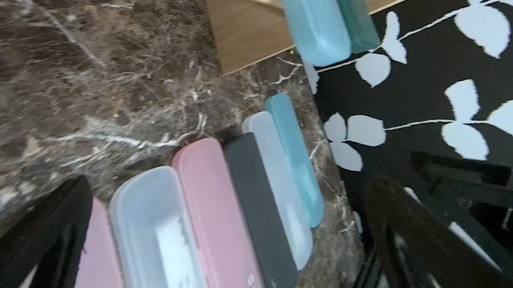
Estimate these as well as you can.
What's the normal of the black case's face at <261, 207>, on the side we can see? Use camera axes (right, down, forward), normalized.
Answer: (0.77, -0.14, -0.62)
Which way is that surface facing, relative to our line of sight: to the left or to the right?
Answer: right
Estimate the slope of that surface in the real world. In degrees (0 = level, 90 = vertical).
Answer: 2°
